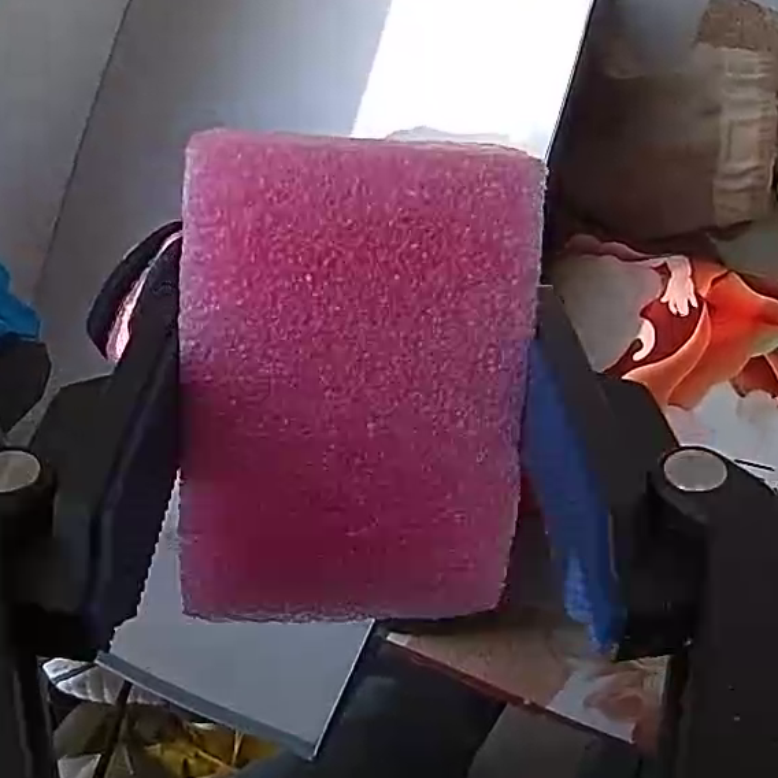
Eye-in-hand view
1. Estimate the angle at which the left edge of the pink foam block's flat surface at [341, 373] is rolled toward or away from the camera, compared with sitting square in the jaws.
toward by 4 degrees
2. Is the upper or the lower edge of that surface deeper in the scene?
lower
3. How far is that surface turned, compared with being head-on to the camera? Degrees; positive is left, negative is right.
-3
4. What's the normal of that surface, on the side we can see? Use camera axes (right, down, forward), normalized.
[0.11, 0.30, -0.95]
